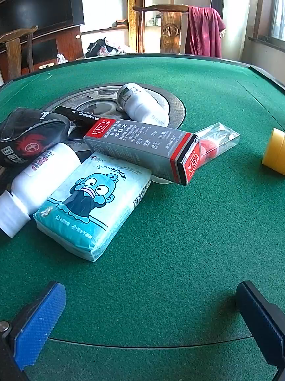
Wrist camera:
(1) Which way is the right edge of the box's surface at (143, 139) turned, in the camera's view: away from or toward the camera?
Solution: toward the camera
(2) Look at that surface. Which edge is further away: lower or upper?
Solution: the upper edge
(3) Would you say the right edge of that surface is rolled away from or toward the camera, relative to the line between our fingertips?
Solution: toward the camera
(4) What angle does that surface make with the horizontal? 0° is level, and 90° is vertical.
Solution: 16°
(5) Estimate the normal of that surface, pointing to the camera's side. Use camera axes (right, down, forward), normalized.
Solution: x=-0.26, y=-0.52, z=-0.81
